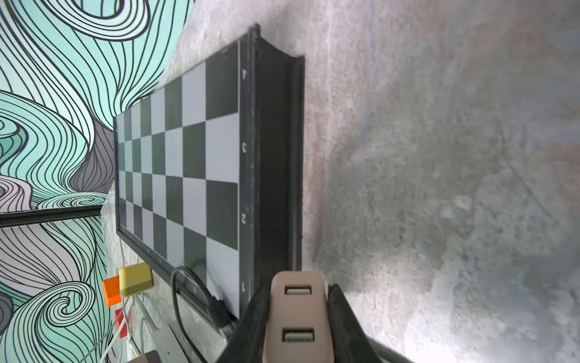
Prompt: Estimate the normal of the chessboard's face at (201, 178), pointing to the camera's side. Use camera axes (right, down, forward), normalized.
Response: [-0.64, 0.04, -0.77]

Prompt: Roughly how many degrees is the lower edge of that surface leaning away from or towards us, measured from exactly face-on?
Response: Away by 4°

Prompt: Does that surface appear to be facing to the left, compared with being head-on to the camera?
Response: Yes

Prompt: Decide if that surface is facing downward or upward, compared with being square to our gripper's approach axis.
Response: Up

